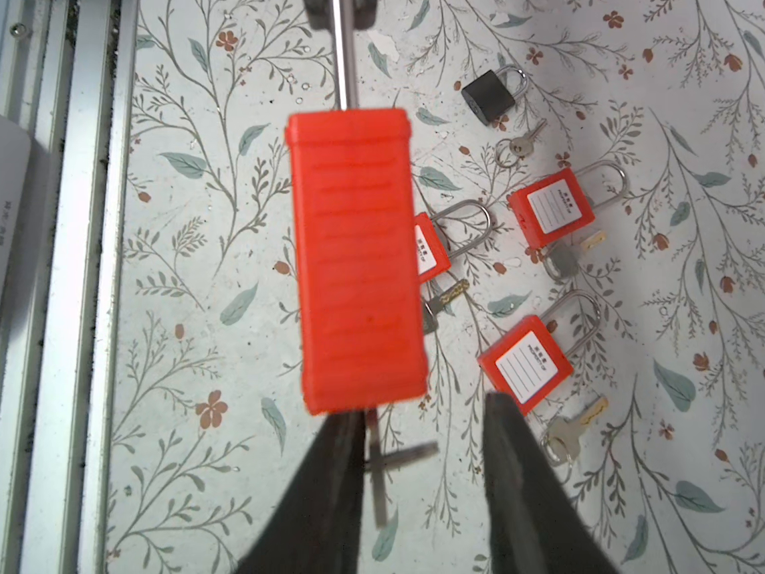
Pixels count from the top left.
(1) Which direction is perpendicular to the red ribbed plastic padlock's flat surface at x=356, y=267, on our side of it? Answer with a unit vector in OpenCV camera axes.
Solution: [0.11, 0.17, -0.98]
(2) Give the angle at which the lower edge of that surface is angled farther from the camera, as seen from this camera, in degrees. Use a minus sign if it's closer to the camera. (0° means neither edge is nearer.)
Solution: 8
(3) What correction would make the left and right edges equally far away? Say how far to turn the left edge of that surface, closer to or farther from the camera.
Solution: turn it 3 degrees farther from the camera
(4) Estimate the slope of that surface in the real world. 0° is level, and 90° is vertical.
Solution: 14 degrees
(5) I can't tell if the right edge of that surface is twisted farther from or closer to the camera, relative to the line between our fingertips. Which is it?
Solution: farther
